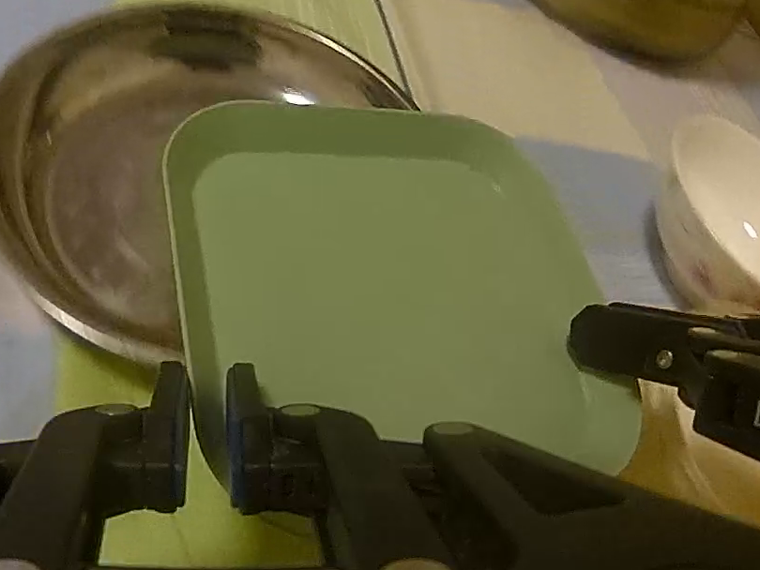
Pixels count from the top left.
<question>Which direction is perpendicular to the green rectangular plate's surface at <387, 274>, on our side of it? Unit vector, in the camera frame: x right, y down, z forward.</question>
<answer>x=0.33, y=-0.53, z=-0.78</answer>
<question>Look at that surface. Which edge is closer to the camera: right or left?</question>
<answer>left</answer>
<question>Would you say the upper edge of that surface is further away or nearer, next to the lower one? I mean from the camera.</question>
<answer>further away</answer>
